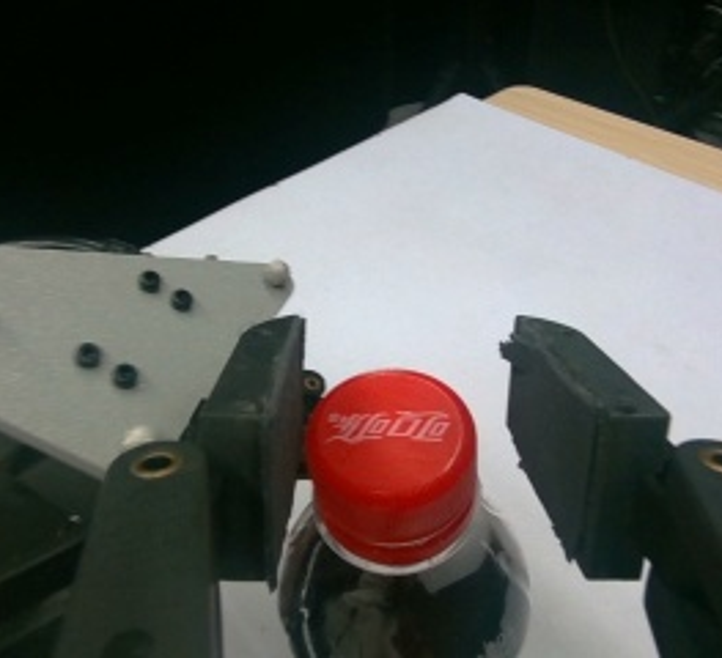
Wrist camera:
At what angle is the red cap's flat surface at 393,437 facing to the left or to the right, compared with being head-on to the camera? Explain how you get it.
Normal (right, down, forward): (-0.05, -0.74, -0.67)
Result: Left by 1°

